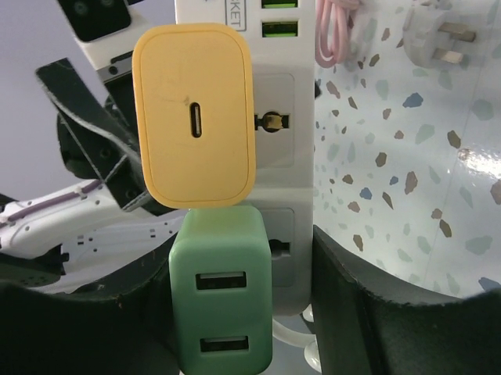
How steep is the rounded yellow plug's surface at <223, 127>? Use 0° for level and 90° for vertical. 74°.
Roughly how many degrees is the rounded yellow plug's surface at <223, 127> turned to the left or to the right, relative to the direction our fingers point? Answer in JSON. {"direction": "right", "degrees": 5}
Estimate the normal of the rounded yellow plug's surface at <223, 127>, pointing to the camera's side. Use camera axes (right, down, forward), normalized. x=0.05, y=0.14, z=-0.99
